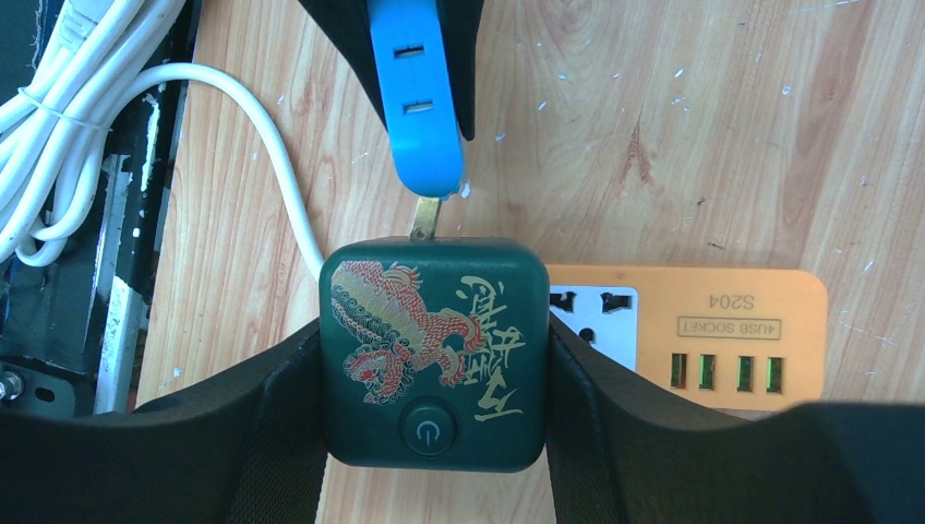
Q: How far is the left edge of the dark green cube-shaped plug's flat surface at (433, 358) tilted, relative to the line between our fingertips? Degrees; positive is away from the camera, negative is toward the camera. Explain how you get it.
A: Normal (right, down, forward): (-0.07, 0.08, -0.99)
Line between the fingertips: (1.00, 0.00, 0.01)
Result: 4
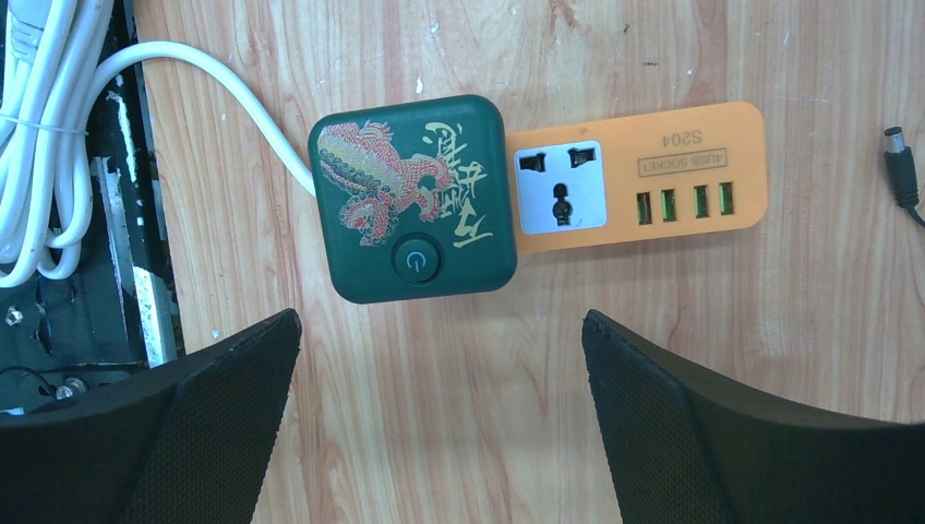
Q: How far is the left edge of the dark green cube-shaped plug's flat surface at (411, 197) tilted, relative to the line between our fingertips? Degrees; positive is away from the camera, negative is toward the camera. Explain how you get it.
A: Normal (right, down, forward): (-0.07, 0.20, -0.98)
Line between the fingertips: (1.00, 0.00, 0.01)
Result: 4
